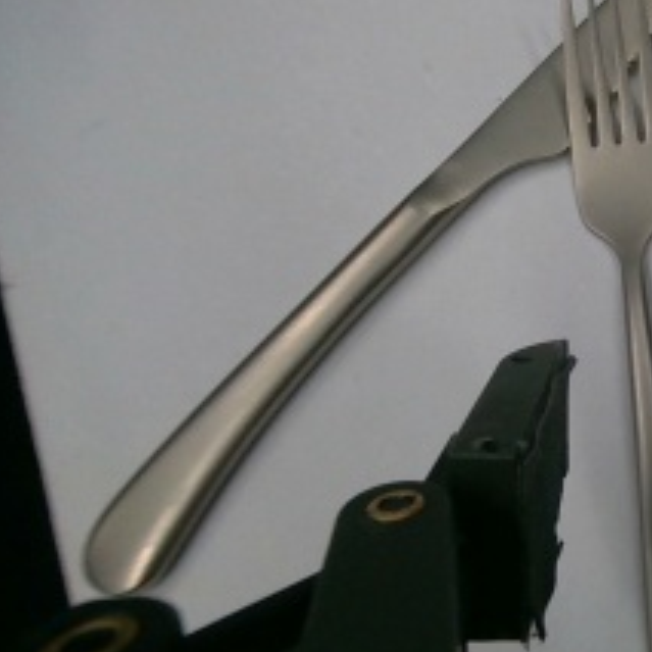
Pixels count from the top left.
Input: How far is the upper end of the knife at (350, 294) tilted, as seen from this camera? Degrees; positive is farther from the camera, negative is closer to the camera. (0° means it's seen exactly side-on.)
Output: -2
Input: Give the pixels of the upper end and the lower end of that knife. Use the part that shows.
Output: (574, 67) and (75, 575)
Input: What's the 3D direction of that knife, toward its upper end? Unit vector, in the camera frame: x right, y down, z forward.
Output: x=0.66, y=-0.74, z=-0.08
